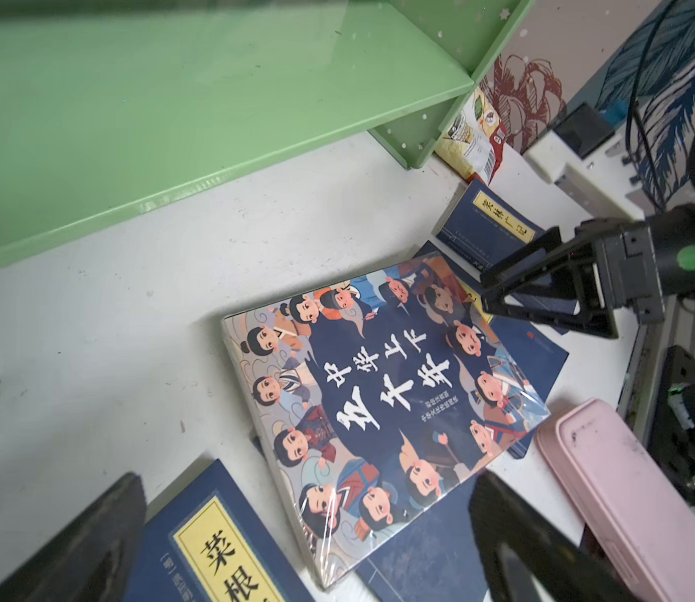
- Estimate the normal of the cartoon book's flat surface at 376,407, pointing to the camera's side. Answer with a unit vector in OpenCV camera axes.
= x=0.35, y=-0.50, z=-0.79
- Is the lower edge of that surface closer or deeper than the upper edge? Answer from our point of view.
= closer
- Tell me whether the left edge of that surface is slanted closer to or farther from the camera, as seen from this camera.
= closer to the camera
